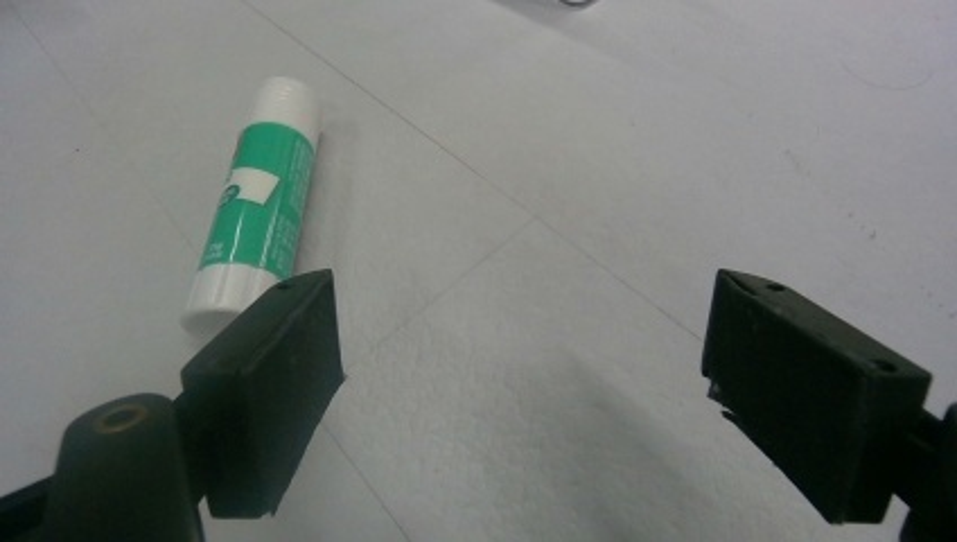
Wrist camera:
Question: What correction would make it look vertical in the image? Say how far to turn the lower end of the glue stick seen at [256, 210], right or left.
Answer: turn it 17° right

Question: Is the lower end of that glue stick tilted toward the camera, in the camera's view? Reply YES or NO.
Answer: YES

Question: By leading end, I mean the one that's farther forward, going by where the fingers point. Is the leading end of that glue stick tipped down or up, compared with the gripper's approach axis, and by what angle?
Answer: 39° up

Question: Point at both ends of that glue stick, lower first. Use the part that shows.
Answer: [216, 340] and [297, 81]

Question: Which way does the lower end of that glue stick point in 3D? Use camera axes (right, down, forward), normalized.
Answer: [0.01, 0.84, -0.55]

